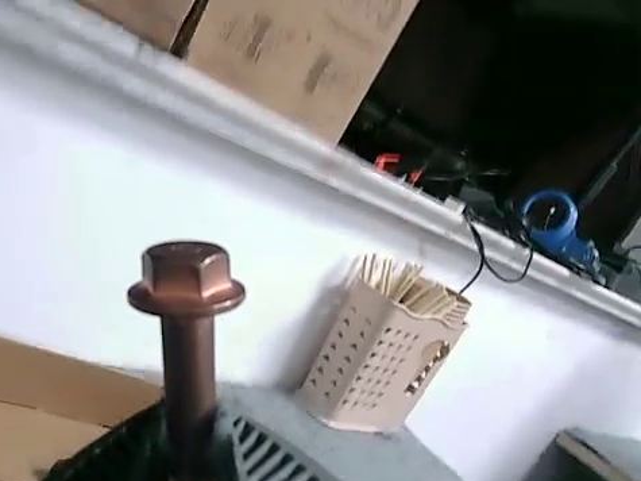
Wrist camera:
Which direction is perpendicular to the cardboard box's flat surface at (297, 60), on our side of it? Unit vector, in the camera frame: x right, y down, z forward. (0.44, 0.37, -0.82)
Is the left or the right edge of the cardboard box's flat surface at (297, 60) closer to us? Left.
